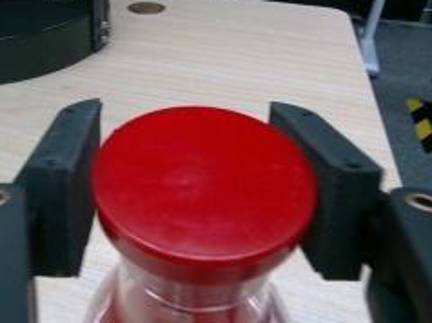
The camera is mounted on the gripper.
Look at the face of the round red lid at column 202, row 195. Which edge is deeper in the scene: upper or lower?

the upper edge

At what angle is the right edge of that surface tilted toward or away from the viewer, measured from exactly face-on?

7° away from the viewer

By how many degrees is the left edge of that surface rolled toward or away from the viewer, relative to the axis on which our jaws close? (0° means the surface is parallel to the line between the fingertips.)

0°

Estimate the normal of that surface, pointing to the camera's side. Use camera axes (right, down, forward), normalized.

[0.10, -0.77, -0.63]

